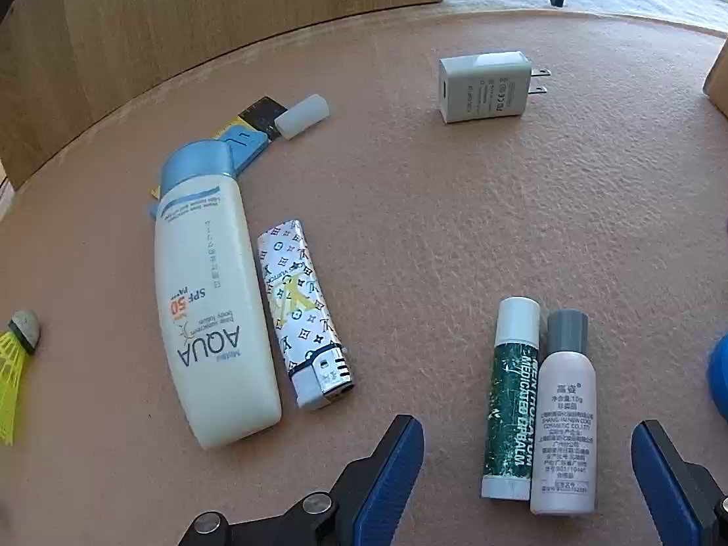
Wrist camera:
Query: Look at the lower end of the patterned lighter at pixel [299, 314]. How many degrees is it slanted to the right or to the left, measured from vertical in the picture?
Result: 16 degrees right.
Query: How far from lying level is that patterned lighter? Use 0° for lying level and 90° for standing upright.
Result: 1 degree.
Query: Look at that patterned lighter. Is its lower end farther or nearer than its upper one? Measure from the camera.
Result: Nearer.
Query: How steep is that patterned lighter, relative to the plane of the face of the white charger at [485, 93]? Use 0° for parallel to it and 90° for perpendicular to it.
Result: 79 degrees.
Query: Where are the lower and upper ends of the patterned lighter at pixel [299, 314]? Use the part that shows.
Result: [329, 403] and [277, 223]
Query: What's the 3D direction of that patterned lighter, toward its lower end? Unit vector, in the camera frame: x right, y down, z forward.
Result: [0.31, 0.77, -0.56]
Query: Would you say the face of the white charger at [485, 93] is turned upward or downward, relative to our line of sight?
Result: Down.
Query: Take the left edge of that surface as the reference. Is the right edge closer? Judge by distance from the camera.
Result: No.
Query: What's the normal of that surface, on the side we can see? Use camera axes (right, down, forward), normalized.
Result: [0.14, 0.79, -0.59]
